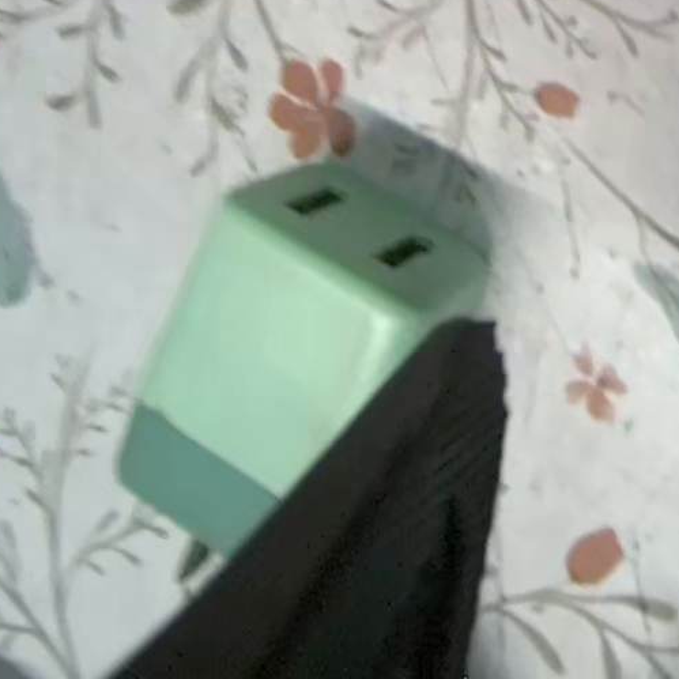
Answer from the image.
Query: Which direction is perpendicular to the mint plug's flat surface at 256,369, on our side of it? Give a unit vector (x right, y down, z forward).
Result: x=-0.56, y=0.30, z=-0.77
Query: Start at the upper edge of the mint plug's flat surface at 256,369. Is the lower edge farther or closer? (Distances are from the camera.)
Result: farther
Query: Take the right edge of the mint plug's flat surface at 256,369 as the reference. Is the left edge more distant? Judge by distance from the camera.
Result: yes
